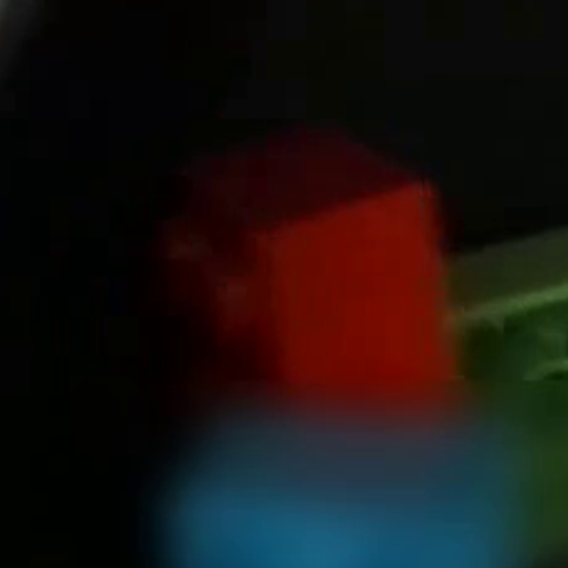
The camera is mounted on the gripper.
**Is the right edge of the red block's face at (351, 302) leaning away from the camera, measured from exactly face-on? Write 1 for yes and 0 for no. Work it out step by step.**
Normal (right, down, forward): x=0.40, y=0.13, z=-0.91
Result: 1

